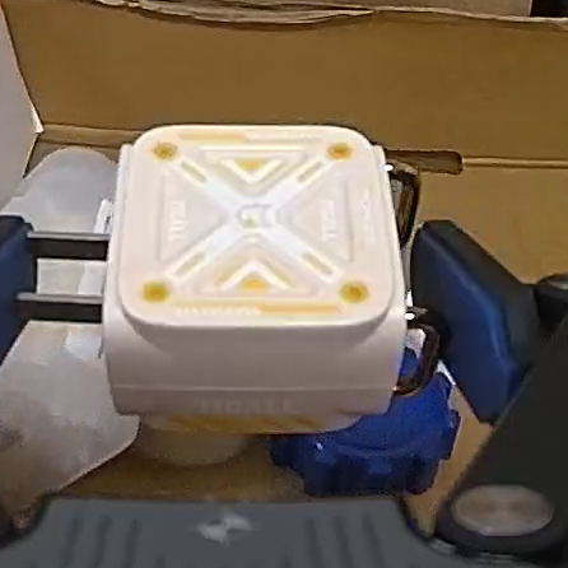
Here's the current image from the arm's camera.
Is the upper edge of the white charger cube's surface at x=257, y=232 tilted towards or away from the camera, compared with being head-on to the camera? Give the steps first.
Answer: Normal (right, down, forward): x=0.03, y=-0.60, z=-0.80
Result: away from the camera
